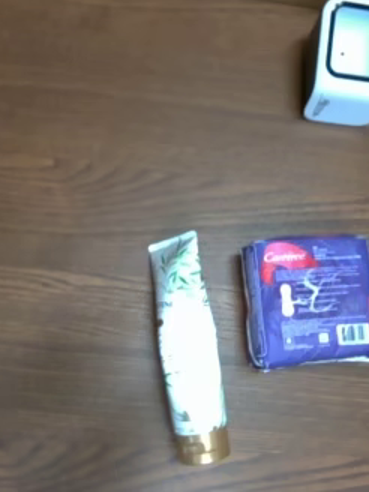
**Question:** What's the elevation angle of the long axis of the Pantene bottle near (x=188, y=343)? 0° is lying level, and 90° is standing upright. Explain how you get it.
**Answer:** Ends: upper (x=171, y=234); lower (x=206, y=464)
Axis, lower to upper (right, down, forward): (-0.15, -0.98, 0.14)
Up: (0.10, -0.22, -0.97)
Result: 4°

